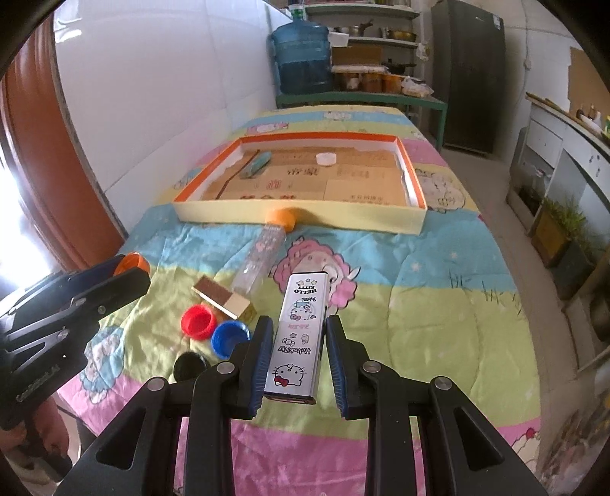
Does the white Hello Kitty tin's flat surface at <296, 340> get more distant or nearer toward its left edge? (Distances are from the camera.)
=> more distant
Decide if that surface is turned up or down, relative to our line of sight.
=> up
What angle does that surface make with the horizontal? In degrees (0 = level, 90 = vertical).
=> 7°
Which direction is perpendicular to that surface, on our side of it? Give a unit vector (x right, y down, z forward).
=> [-0.19, -0.75, -0.64]
